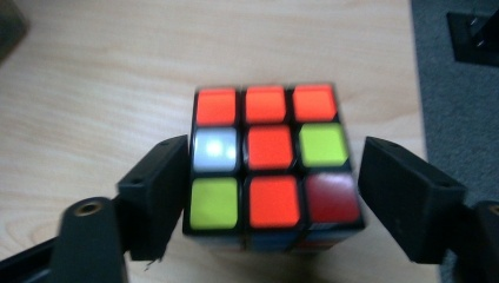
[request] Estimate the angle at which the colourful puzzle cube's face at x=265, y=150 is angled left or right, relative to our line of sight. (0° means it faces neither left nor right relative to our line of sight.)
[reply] left by 1 deg
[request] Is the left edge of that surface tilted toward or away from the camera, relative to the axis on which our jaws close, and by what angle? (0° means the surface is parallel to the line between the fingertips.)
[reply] away by 5 deg
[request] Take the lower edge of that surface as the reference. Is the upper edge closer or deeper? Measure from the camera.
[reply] deeper
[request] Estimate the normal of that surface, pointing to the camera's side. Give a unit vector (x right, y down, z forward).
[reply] x=-0.07, y=-0.50, z=-0.87
